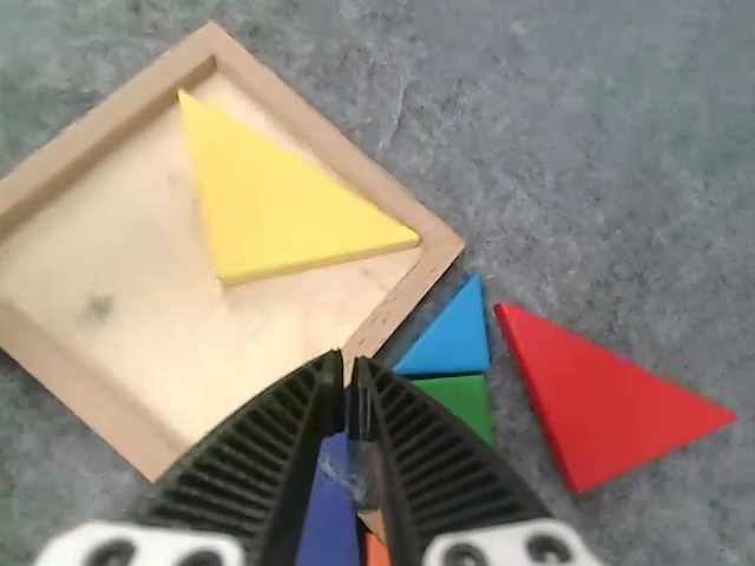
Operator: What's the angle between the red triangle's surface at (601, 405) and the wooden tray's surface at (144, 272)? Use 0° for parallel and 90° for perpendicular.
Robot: 2 deg
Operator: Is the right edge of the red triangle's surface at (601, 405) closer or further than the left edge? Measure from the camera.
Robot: Further
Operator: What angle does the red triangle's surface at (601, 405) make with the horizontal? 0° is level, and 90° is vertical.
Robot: 1 deg
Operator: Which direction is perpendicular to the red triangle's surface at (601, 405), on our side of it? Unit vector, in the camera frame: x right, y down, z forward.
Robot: (0.17, -0.26, -0.95)
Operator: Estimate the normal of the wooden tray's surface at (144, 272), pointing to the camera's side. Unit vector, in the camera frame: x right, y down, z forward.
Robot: (0.19, -0.23, -0.95)
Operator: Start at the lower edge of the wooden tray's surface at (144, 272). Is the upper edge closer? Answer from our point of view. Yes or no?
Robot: No
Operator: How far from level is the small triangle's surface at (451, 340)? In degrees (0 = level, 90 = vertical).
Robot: 2 deg
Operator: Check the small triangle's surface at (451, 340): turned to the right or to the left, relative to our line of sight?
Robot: To the right
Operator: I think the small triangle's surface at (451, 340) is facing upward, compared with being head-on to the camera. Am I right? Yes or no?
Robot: Yes
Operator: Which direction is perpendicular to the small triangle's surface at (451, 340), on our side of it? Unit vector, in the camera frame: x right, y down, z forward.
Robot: (0.16, -0.26, -0.95)
